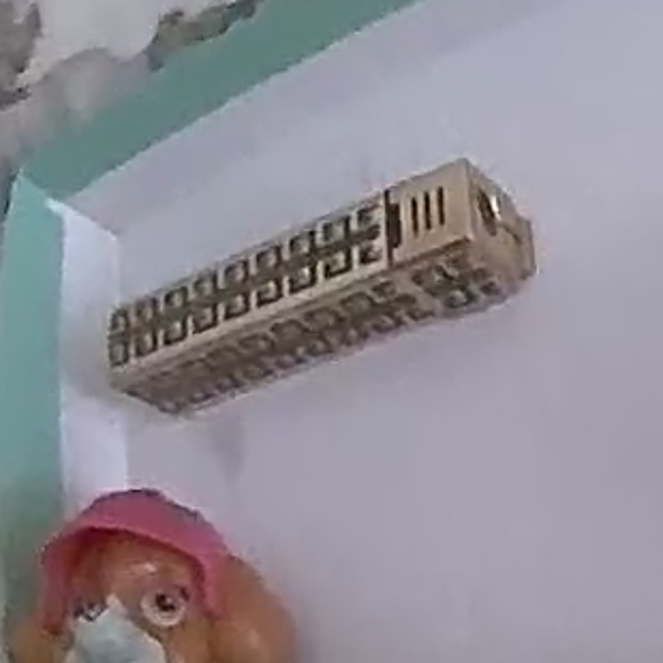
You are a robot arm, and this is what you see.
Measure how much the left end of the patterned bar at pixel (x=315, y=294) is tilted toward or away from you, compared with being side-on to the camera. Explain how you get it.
Ends: left (x=108, y=383); right (x=527, y=210)
Axis, right to left (right, down, forward): x=-0.82, y=0.31, z=0.49
Result: 30 degrees away
